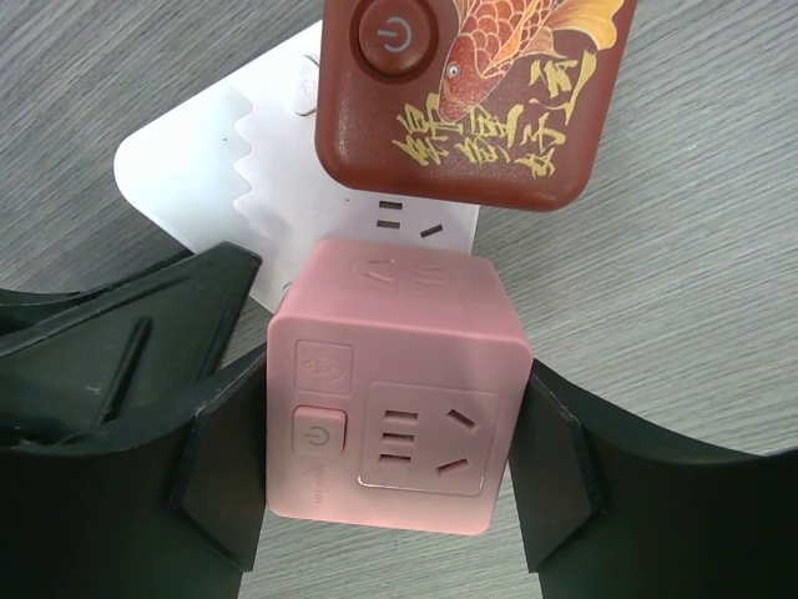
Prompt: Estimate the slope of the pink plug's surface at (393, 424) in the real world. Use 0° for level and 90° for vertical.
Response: 12 deg

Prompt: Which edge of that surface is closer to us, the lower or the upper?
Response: upper

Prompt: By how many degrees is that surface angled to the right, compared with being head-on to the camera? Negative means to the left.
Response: -1

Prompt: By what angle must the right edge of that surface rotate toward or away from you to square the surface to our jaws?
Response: 0 deg

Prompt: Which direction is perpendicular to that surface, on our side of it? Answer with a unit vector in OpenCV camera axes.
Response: [0.00, 0.30, -0.95]

